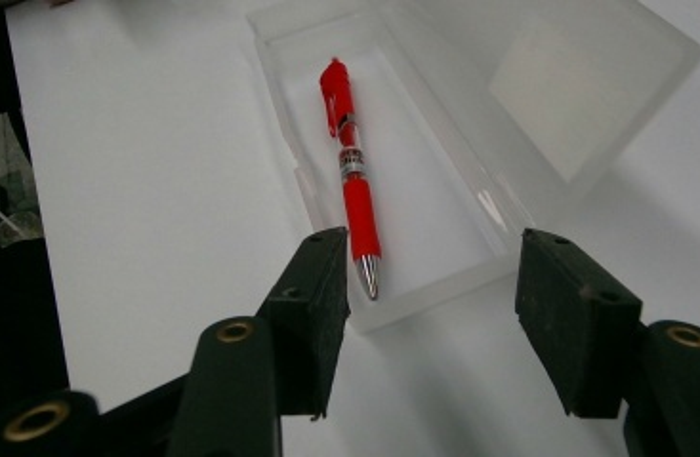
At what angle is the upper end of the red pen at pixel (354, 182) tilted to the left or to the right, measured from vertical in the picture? 10 deg to the left
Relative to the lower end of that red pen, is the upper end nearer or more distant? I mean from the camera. more distant
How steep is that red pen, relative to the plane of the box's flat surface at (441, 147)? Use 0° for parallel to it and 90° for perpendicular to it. 2 deg
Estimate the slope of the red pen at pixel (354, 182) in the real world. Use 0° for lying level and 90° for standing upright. 2 deg
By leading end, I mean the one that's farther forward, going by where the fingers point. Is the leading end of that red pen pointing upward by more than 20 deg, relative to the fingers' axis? yes
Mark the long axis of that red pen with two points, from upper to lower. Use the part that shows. (332, 58) and (375, 299)
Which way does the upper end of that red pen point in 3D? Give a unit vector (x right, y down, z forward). [-0.13, -0.84, 0.52]
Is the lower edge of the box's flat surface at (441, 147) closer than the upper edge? yes
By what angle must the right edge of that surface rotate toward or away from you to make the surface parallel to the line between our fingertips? turn it 8 deg away from me
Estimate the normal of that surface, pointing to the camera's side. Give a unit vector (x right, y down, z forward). [-0.21, -0.53, -0.82]
